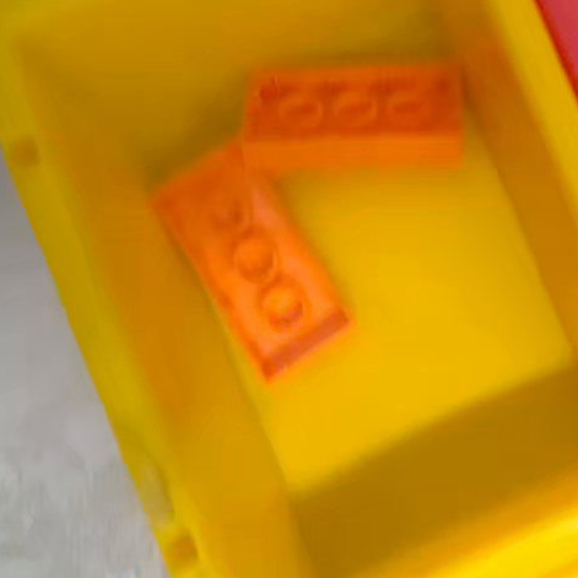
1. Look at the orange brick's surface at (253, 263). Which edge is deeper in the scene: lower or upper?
the upper edge
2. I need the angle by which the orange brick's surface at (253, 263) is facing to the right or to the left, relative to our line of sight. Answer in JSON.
{"direction": "left", "degrees": 14}
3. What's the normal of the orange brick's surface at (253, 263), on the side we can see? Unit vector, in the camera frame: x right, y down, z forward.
(-0.21, -0.12, -0.97)
